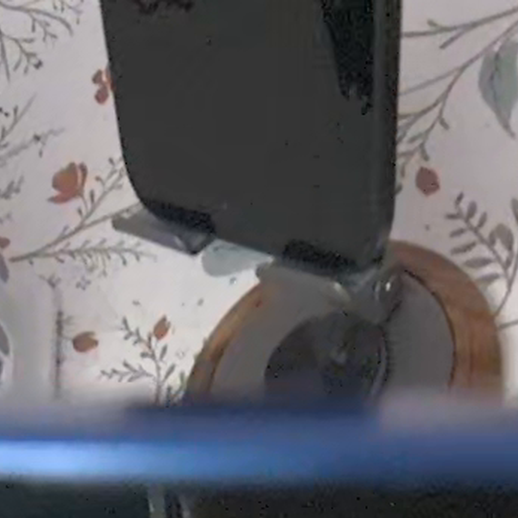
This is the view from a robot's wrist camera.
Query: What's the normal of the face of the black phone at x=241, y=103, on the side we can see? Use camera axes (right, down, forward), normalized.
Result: [-0.55, 0.36, -0.75]
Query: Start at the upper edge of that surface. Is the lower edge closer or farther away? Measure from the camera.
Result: farther away
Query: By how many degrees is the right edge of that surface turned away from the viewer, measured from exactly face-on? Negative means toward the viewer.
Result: -36
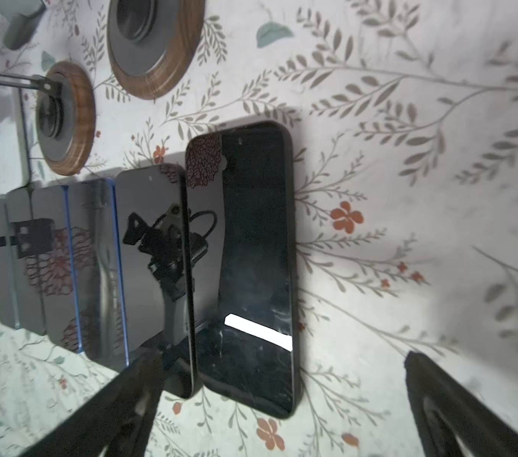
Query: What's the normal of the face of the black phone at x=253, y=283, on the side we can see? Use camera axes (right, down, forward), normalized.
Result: [-0.55, 0.10, -0.83]
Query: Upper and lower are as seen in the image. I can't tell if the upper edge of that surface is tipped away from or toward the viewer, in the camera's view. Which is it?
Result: toward
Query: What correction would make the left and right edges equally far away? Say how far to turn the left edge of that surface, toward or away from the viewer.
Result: turn it 36 deg toward the viewer
